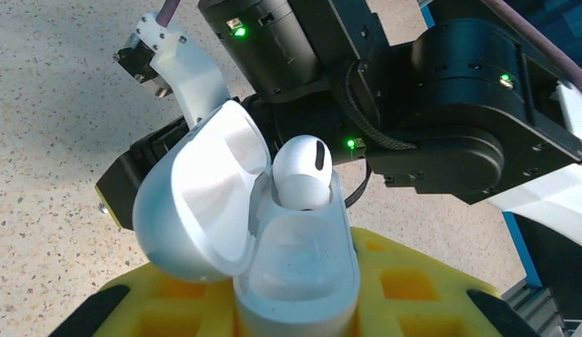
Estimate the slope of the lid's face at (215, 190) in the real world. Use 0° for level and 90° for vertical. 32 degrees
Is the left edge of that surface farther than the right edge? no
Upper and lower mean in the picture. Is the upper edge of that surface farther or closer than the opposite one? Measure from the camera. farther
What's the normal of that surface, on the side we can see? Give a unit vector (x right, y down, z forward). x=0.84, y=-0.44, z=-0.31
